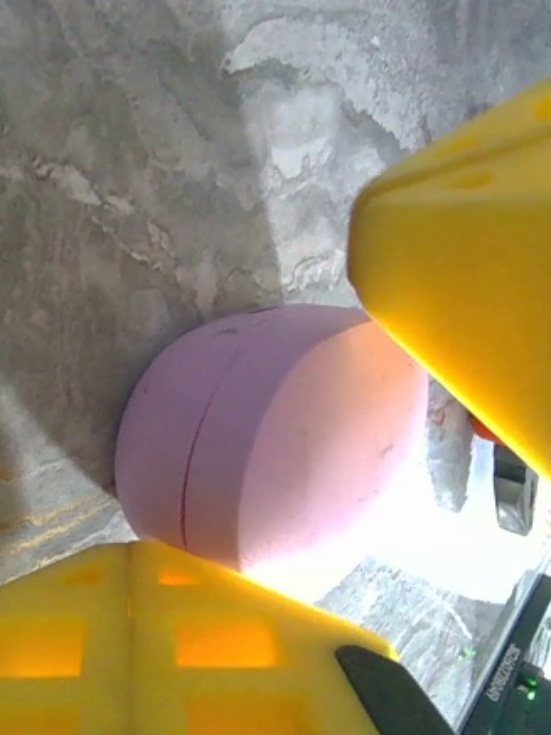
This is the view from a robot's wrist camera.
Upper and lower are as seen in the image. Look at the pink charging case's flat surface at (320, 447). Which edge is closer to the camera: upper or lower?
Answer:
Upper
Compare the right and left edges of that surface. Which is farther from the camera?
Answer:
Right
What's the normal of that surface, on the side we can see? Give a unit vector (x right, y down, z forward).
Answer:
(0.75, 0.14, -0.64)
